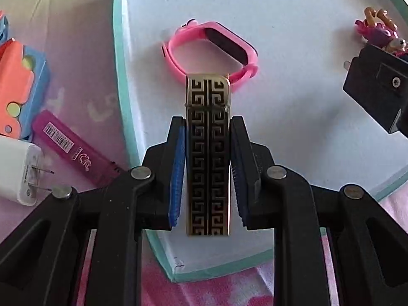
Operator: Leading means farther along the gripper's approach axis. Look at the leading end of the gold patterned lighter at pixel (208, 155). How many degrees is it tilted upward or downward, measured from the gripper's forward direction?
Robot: Up by 57 deg
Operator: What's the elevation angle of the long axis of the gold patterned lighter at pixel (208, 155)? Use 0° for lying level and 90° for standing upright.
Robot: 16 deg
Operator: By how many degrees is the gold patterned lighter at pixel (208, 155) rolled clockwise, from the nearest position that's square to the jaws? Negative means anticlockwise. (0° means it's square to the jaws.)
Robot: -1
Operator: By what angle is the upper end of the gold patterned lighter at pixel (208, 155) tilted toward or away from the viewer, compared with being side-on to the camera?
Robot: Toward by 4 deg
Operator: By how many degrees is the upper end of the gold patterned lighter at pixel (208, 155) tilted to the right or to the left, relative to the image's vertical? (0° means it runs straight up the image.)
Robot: Left by 1 deg
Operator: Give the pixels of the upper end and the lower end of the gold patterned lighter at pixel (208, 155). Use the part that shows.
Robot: (206, 74) and (209, 235)
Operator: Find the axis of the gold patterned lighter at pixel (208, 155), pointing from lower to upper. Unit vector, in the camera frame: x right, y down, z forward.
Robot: [-0.02, -1.00, -0.06]
